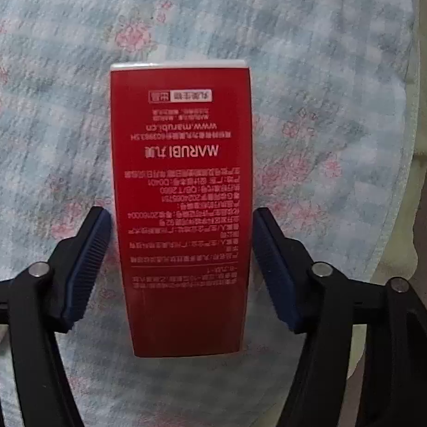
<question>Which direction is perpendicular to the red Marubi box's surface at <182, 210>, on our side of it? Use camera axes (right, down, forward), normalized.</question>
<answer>[0.15, 0.30, -0.94]</answer>
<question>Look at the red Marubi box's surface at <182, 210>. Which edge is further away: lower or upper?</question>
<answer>lower</answer>
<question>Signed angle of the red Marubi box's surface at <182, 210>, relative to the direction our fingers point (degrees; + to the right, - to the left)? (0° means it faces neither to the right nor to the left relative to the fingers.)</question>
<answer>1</answer>
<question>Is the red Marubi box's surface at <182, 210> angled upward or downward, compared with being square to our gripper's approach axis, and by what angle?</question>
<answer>12 degrees up</answer>
